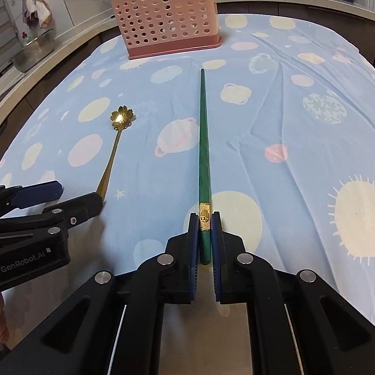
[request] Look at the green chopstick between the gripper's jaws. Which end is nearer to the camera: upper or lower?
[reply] lower
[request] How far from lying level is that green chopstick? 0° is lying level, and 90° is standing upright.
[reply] 2°
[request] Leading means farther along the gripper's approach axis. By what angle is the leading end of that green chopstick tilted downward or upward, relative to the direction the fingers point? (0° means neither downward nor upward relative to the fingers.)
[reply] 37° up
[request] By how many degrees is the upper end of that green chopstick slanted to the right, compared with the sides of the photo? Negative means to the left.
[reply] -1
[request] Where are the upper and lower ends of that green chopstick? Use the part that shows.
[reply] (202, 69) and (205, 265)
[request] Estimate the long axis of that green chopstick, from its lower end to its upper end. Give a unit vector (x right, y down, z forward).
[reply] (0.04, -0.84, 0.54)
